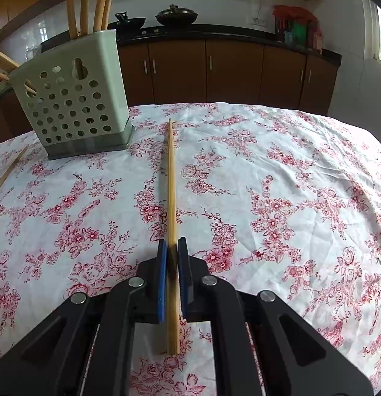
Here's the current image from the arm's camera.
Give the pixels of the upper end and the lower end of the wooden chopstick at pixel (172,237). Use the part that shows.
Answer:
(170,118) and (173,354)
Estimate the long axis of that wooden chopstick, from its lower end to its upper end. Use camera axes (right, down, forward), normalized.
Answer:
(-0.07, -0.76, 0.64)
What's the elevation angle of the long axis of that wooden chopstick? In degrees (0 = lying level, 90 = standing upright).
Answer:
0 degrees
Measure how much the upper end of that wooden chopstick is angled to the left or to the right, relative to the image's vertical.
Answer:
1 degree left
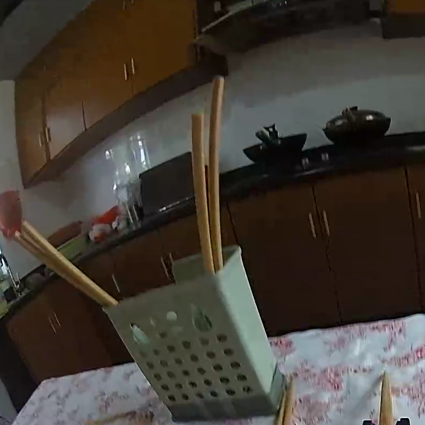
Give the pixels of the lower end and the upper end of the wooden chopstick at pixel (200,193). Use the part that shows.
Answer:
(210,274) and (198,113)
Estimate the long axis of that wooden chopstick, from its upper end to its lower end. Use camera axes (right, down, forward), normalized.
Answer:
(0.10, 0.84, 0.53)
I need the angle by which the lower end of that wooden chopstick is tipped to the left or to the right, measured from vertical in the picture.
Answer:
4 degrees right
